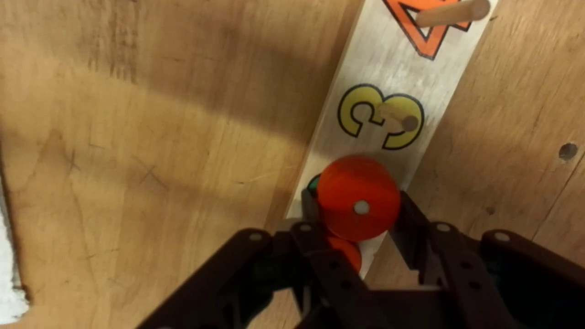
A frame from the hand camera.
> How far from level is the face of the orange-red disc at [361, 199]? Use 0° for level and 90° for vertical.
5°.
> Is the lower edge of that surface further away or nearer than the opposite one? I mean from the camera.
Further away.
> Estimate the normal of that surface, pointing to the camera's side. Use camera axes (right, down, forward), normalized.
x=-0.04, y=0.29, z=-0.96
